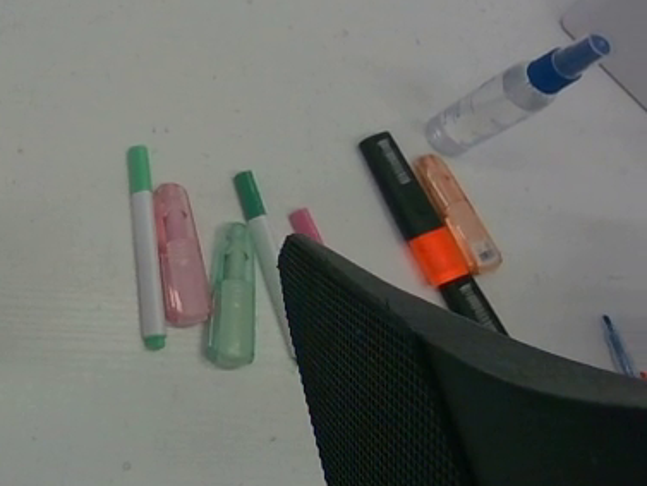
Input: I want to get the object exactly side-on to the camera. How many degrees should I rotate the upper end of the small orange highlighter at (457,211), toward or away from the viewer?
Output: Turn it toward the viewer by 5 deg.
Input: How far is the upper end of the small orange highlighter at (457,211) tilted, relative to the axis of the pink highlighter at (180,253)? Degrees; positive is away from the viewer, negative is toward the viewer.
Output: -9
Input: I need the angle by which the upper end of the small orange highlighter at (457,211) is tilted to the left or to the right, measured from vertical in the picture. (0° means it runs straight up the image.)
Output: Left by 31 deg.
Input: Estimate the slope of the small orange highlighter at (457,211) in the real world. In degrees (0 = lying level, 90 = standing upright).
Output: 4 deg.
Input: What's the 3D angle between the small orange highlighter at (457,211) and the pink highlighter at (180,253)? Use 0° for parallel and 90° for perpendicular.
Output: 14 deg.
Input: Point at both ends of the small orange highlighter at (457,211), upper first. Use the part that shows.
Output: (423,155) and (492,271)
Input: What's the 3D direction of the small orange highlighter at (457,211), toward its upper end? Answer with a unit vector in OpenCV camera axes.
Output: [-0.43, -0.89, 0.12]
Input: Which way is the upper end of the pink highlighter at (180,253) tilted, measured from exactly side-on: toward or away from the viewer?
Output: Away.
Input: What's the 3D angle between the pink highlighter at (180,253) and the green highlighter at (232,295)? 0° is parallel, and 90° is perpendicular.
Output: 14 deg.
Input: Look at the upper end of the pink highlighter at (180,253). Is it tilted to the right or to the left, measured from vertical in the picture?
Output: Left.
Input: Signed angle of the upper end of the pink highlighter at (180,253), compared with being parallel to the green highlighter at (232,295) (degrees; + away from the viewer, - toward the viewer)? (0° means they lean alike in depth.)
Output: -5
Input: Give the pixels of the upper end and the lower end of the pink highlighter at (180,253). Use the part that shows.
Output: (168,183) and (192,325)
